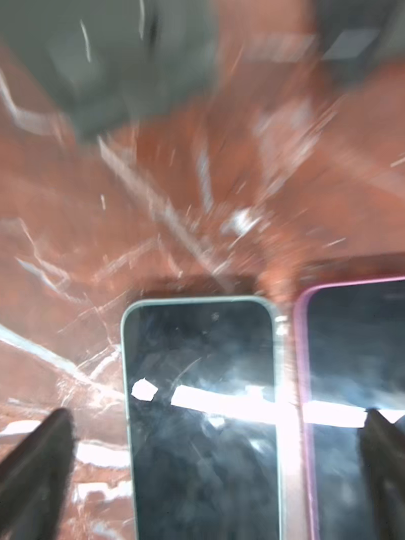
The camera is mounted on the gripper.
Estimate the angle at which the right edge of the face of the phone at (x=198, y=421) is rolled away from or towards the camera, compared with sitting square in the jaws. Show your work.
Normal (right, down, forward): (-0.05, 0.17, -0.98)
Line between the fingertips: (1.00, 0.00, -0.03)
Result: towards by 1 degree
